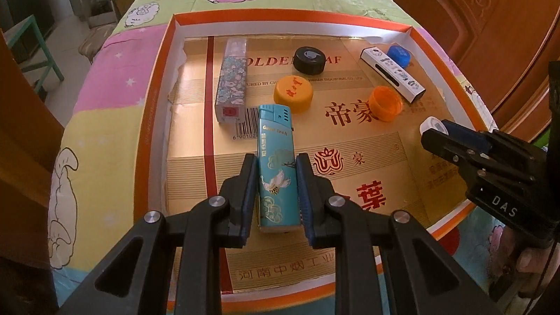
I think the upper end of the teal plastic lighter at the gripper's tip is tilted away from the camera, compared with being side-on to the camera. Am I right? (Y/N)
Y

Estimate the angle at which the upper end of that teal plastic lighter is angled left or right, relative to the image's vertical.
4 deg left.

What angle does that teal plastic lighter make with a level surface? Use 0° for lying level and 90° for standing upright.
2 deg.

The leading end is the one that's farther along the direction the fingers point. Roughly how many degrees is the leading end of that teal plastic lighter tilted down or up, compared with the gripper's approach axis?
38 deg up.

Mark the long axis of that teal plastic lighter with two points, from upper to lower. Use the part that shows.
(x=273, y=104) and (x=281, y=232)

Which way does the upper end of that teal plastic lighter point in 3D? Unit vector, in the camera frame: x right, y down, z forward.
[-0.06, -0.92, 0.38]

